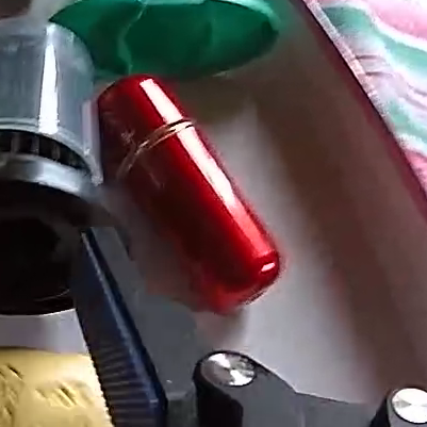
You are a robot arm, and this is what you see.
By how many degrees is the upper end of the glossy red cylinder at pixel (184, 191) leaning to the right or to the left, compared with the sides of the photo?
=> left by 33 degrees
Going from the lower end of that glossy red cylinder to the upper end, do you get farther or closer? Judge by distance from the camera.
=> farther
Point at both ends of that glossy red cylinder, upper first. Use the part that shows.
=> (111, 84) and (252, 300)
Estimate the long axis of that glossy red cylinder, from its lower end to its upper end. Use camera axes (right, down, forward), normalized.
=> [-0.55, -0.81, 0.21]
